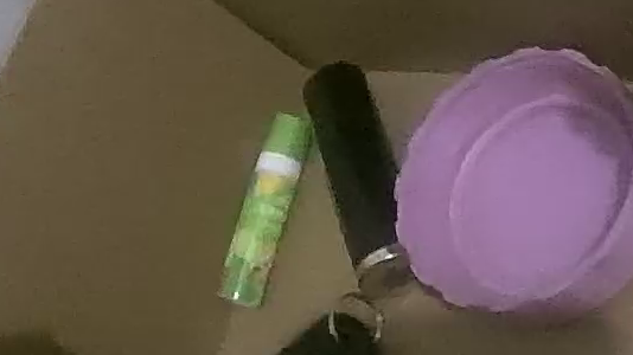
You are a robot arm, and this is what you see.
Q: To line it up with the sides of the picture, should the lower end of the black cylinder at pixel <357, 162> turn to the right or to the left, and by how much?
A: turn it left by 12°
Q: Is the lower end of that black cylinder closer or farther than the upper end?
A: closer
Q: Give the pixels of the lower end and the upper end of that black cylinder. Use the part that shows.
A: <379, 262> and <337, 62>
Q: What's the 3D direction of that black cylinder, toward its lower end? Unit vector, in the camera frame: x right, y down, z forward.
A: [0.16, 0.83, -0.54]
